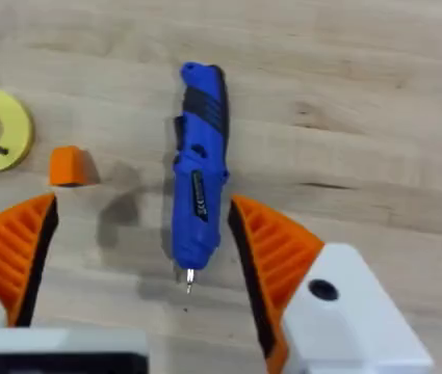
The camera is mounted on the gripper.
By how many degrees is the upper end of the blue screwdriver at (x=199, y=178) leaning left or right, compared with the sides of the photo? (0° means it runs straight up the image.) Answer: Right by 5°
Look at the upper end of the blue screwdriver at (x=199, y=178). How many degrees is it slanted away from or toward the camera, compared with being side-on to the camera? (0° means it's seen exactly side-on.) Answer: Away by 6°
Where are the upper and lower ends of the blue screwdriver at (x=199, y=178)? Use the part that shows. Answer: (x=209, y=63) and (x=189, y=292)
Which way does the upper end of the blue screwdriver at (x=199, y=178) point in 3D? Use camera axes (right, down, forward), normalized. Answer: x=0.08, y=-0.99, z=0.08
